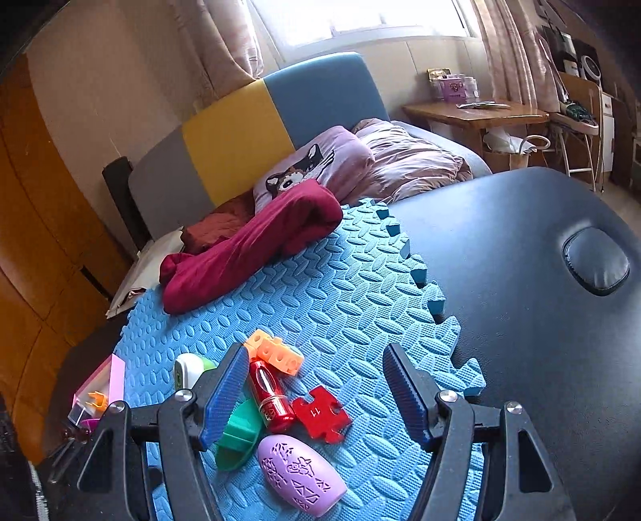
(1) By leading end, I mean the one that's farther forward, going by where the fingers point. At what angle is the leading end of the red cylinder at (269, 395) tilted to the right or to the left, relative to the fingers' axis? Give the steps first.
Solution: Ends: upper (254, 358); lower (285, 431)
Axis, lower to upper (right, down, forward): x=-0.45, y=-0.40, z=0.80
Fingers: x=-0.02, y=-0.18, z=0.98
Result: To the left by 26°.
